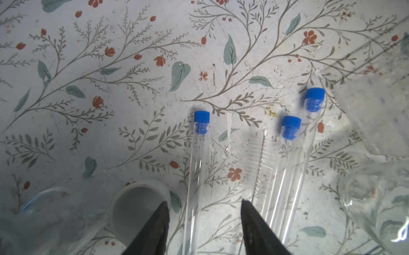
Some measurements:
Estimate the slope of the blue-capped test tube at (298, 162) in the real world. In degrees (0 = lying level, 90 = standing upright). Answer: 1 degree
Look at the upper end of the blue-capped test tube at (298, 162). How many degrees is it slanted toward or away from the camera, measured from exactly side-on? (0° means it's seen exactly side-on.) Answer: Away by 3 degrees
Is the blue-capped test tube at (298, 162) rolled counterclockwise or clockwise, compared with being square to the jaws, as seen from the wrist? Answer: Clockwise
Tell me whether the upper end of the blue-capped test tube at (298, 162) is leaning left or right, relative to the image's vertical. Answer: Right
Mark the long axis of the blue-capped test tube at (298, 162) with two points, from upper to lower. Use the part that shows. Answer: (318, 87) and (277, 239)
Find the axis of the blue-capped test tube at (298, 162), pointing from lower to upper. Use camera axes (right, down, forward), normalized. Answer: (0.32, -0.95, 0.06)
